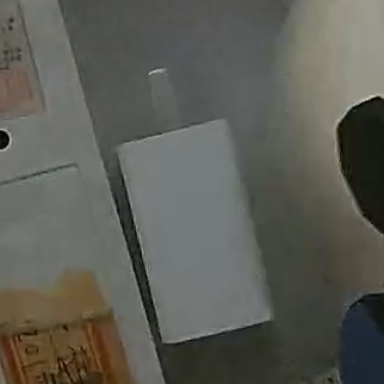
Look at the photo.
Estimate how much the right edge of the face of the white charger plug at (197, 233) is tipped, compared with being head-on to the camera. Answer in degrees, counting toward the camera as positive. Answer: -6
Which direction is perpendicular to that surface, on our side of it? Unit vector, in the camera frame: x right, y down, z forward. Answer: (0.09, -0.04, -0.99)
